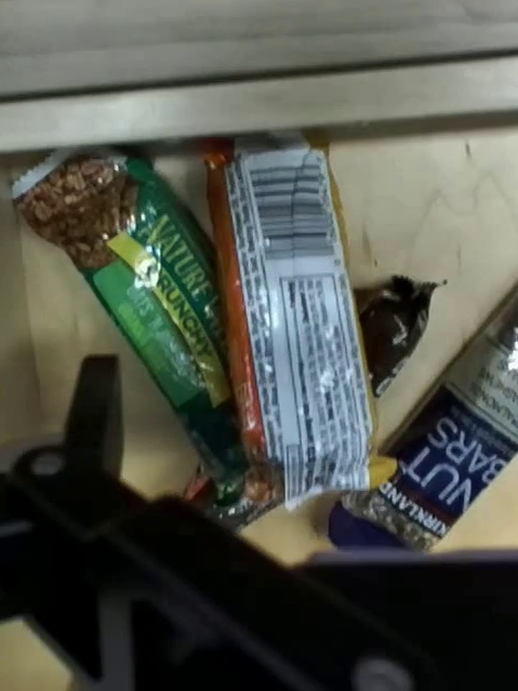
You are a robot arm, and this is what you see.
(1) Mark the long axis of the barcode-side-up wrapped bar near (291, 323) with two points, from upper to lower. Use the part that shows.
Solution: (263, 147) and (320, 503)
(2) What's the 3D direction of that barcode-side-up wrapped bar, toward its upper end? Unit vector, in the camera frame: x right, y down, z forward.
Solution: x=-0.15, y=-0.99, z=0.04
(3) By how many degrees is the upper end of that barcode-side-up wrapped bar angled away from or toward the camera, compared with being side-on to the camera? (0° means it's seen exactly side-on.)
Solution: away from the camera by 4°
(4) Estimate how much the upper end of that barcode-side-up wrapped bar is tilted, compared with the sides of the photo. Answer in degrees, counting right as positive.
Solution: -9
